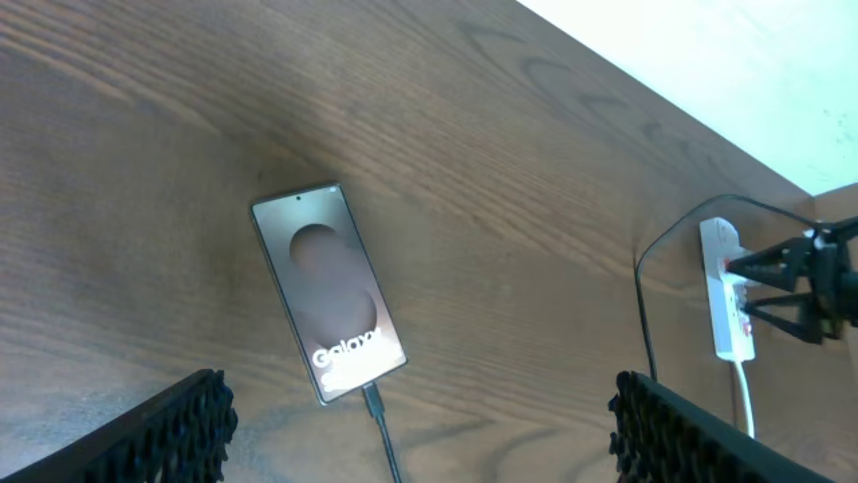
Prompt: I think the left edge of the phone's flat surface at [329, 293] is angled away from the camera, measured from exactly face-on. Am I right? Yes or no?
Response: No.

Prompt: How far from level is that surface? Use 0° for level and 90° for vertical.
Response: 2°.

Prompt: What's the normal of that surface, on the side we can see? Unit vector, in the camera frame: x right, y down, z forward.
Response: (0.46, -0.25, -0.85)

